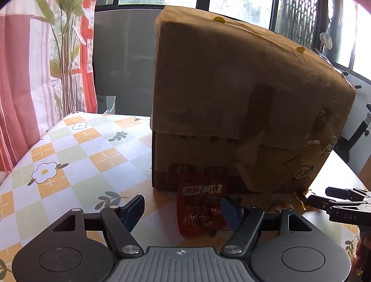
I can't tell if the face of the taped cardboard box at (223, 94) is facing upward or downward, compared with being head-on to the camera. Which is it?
down
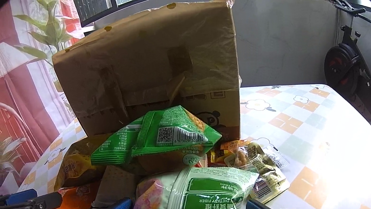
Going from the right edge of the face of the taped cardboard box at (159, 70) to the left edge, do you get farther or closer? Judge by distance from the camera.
farther
